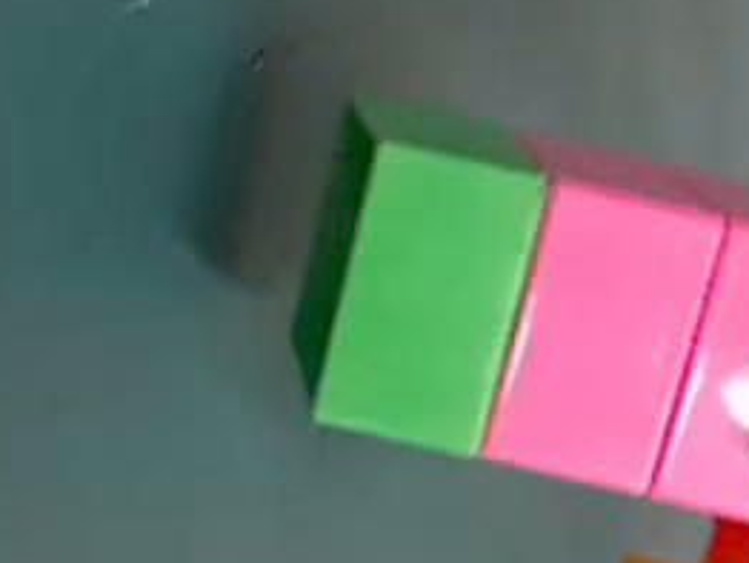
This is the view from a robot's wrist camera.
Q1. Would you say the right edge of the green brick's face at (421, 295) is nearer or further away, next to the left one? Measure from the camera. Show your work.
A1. Normal (right, down, forward): (0.19, 0.22, -0.96)
Result: Further away.

